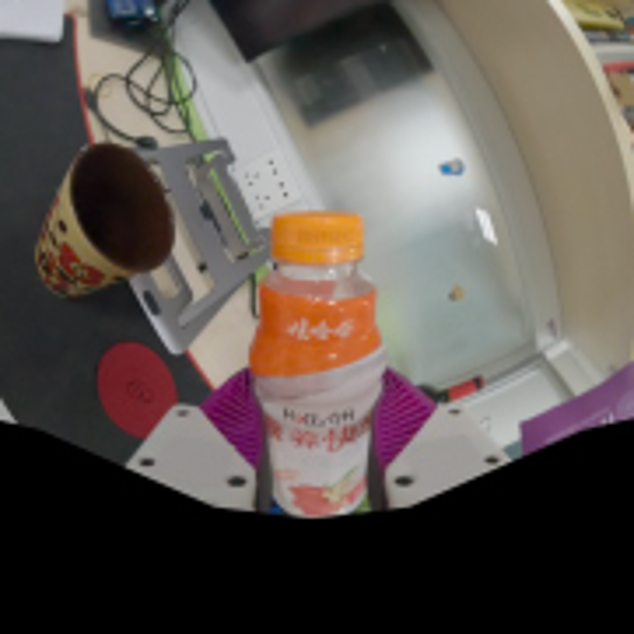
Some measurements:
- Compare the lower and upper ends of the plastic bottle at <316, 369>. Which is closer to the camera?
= Upper.
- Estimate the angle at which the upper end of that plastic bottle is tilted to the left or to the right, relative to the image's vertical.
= Left by 1°.
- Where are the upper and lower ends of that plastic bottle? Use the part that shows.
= <313, 214> and <319, 516>
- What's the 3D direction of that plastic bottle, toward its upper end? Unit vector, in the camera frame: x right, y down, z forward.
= [-0.02, -0.99, -0.17]
